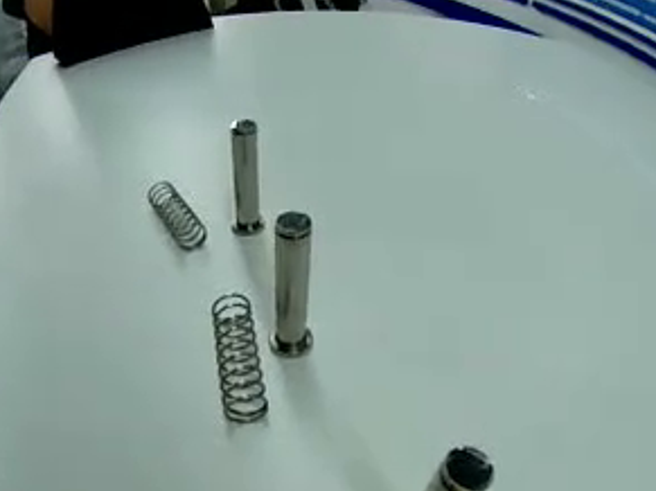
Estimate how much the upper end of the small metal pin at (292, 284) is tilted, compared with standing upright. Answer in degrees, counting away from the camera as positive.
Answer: -1
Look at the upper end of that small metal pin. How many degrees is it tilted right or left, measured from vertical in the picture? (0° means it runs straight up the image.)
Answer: 0°.
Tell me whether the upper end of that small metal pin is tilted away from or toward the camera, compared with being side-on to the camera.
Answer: Toward.
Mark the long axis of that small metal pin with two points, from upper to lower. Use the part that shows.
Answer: (293, 212) and (291, 357)
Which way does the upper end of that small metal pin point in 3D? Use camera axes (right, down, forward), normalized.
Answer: x=0.06, y=-0.78, z=-0.62
